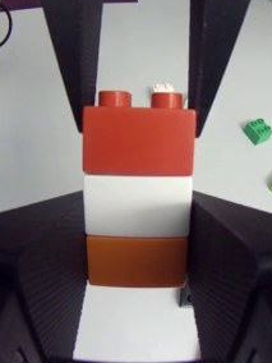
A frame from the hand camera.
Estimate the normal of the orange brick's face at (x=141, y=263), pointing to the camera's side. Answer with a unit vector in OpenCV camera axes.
[-0.01, 0.31, -0.95]
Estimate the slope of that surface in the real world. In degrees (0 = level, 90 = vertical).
51 deg
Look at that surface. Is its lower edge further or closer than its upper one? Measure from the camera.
further
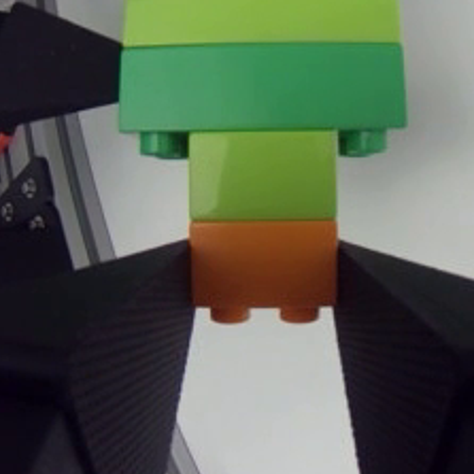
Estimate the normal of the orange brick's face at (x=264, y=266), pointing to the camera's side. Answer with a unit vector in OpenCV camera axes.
[-0.10, 0.20, -0.98]
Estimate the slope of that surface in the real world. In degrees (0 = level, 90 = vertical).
32 deg
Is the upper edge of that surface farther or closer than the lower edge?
closer
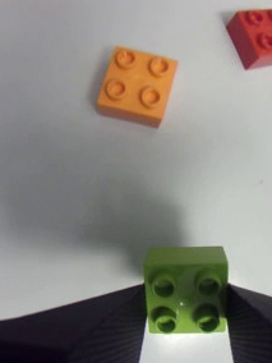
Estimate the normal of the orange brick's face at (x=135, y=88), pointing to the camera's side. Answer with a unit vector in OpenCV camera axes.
[0.03, -0.05, -1.00]
